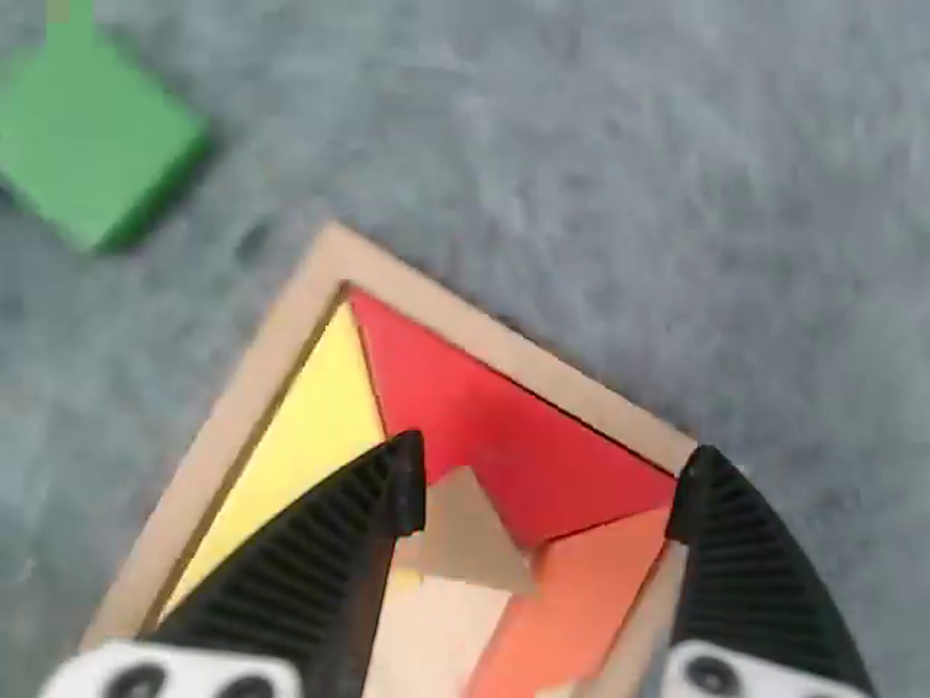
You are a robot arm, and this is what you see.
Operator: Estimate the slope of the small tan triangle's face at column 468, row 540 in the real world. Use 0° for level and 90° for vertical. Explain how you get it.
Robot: Normal (right, down, forward): (0.00, 0.13, -0.99)
Up: (0.11, 0.04, -0.99)
Result: 8 degrees
